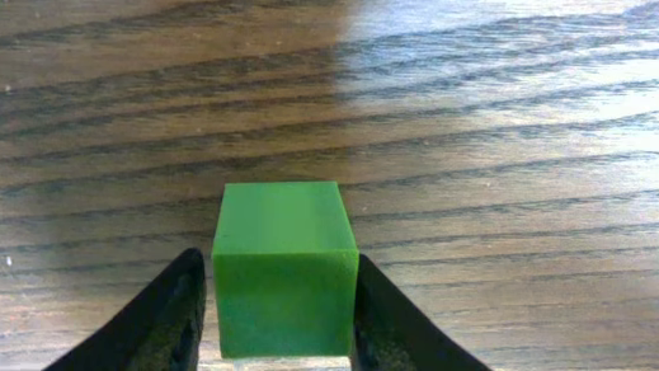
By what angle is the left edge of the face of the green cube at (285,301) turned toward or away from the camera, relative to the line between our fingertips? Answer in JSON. {"direction": "toward", "degrees": 2}
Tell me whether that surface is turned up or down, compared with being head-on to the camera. Down.
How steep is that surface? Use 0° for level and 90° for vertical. 6°.
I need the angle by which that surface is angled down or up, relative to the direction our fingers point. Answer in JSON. {"direction": "up", "degrees": 12}
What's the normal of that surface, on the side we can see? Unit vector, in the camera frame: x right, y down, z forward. x=0.15, y=0.36, z=-0.92
